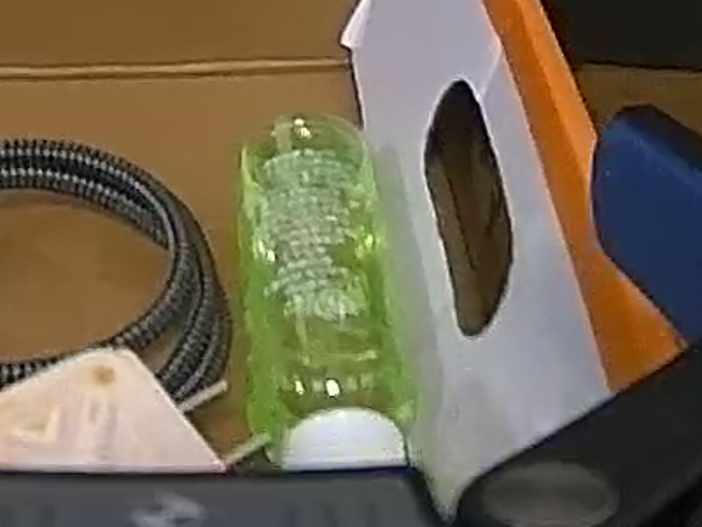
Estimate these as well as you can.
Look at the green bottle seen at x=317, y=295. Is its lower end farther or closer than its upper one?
Closer

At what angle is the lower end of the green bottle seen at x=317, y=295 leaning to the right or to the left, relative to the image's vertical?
To the right by 5°

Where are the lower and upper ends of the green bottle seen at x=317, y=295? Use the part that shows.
x=331, y=472 and x=301, y=116

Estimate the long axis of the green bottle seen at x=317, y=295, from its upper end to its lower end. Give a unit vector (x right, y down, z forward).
(0.09, 0.72, -0.69)

